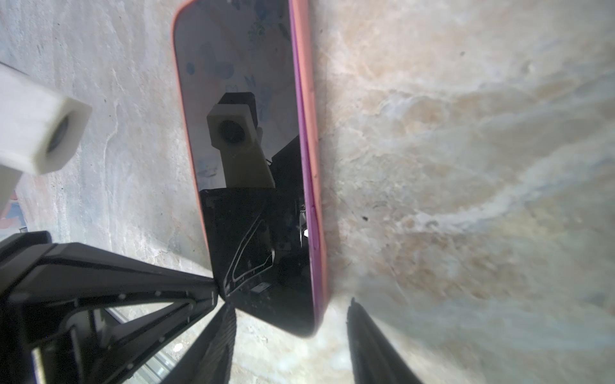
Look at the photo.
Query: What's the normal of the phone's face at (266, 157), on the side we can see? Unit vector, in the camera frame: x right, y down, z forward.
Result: [-0.37, 0.21, -0.90]
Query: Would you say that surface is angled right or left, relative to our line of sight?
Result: Left
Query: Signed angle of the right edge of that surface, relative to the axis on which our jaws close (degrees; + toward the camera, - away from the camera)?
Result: 27
